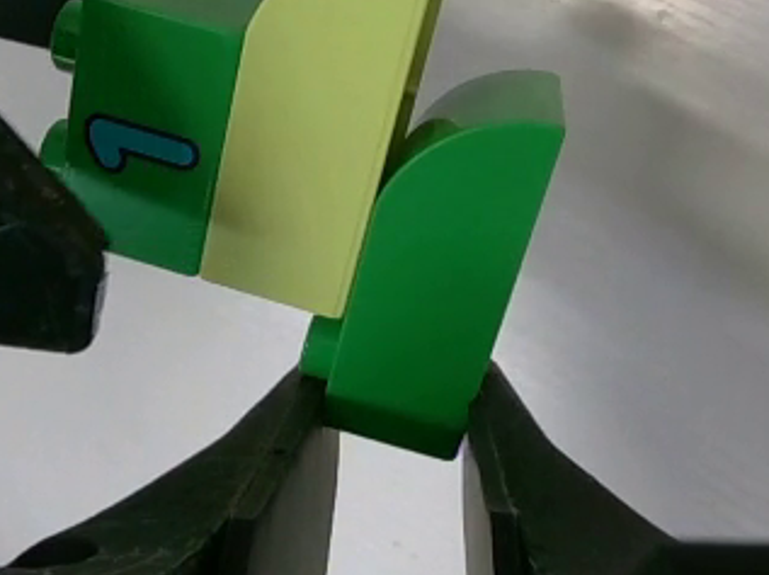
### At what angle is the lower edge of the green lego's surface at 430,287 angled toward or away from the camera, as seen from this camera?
Away from the camera by 25 degrees.

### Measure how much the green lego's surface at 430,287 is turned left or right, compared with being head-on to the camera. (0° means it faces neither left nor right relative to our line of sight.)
Left by 5 degrees.

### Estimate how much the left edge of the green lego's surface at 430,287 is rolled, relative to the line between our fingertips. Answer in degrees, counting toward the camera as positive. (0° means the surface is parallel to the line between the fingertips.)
-4

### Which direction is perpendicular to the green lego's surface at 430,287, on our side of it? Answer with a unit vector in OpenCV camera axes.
(-0.12, 0.42, -0.90)

